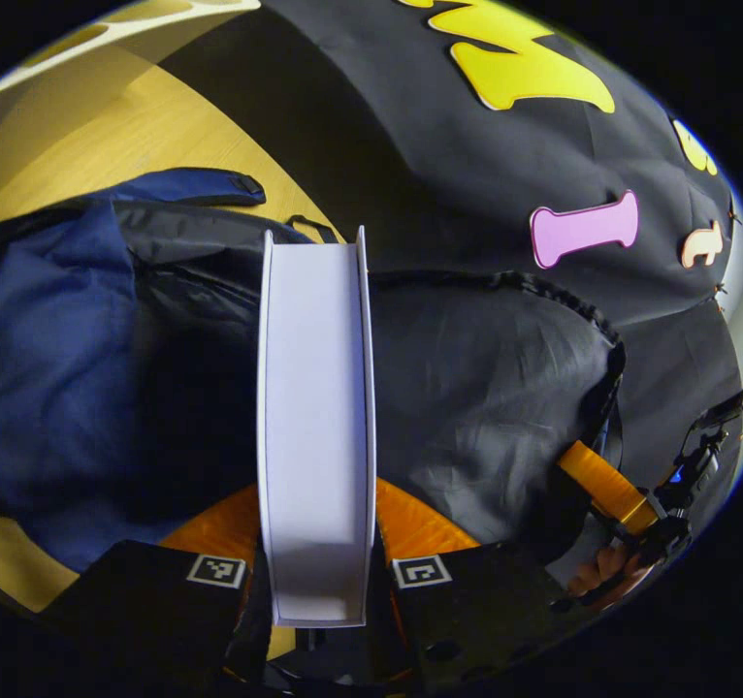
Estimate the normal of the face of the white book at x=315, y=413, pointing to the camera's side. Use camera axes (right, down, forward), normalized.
x=0.14, y=-0.26, z=-0.96
